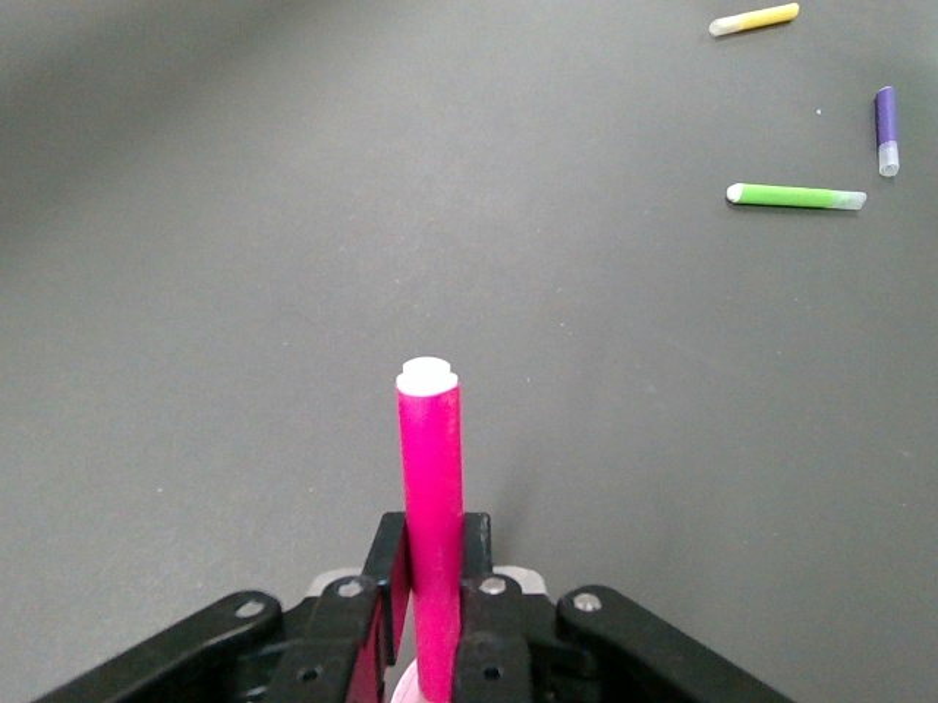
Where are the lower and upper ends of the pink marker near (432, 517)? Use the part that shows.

(440, 702) and (426, 357)

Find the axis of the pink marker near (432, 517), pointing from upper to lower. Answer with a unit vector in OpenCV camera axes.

[0.01, 0.93, 0.37]

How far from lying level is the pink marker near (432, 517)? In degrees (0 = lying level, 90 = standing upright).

50°

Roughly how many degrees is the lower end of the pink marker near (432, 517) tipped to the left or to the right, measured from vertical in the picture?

To the right by 2°

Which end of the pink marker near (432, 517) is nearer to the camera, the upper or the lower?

The upper end

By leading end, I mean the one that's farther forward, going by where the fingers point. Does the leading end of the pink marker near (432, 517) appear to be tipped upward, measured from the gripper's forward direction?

No

